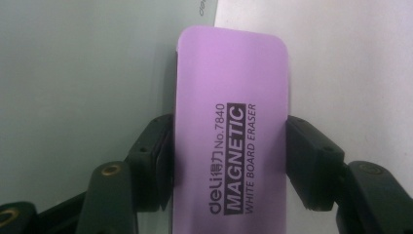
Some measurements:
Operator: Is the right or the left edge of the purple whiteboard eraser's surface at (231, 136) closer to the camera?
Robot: left
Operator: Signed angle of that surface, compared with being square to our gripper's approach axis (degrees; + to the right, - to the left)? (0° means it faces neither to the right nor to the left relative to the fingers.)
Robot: 12
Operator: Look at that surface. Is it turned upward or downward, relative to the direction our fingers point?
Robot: up
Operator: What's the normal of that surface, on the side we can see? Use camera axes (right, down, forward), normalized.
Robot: (0.19, -0.06, -0.98)
